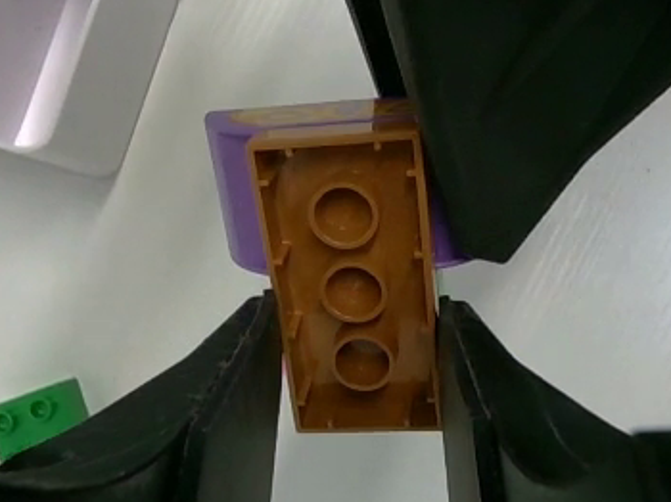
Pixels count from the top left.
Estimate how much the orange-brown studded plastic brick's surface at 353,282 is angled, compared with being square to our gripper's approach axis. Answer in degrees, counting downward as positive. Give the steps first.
Normal (right, down, forward): [-0.16, 0.42, -0.89]
Fingers: [0.04, -0.79, 0.61]
Result: -27

